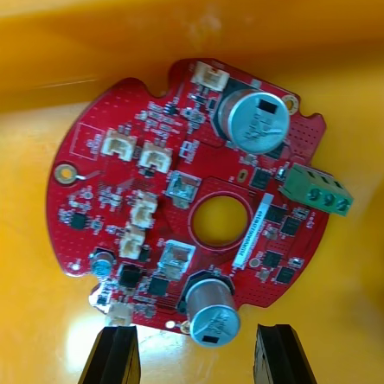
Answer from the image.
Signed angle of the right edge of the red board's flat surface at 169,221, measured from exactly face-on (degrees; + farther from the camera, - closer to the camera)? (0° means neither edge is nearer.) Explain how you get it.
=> Normal (right, down, forward): x=0.13, y=0.34, z=-0.93
Result: 5
